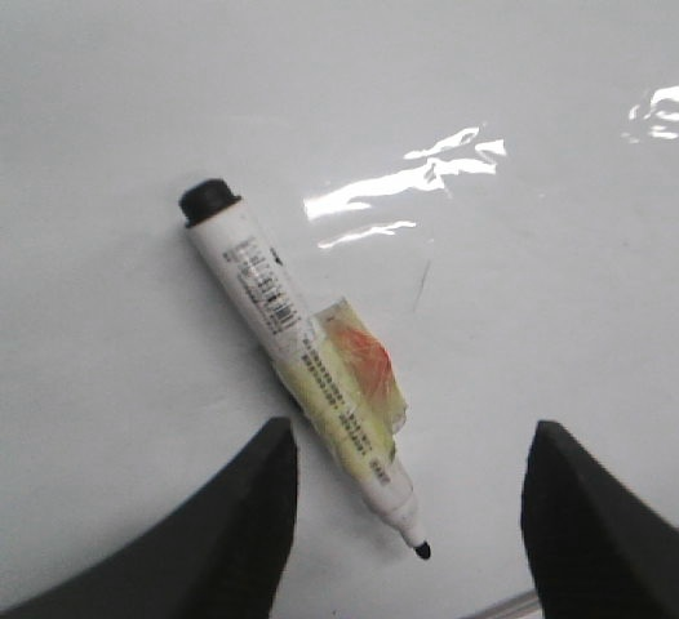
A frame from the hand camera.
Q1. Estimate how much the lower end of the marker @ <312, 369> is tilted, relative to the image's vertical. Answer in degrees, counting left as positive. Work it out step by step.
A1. Ends: lower <431, 555>; upper <193, 187>
Result: -33

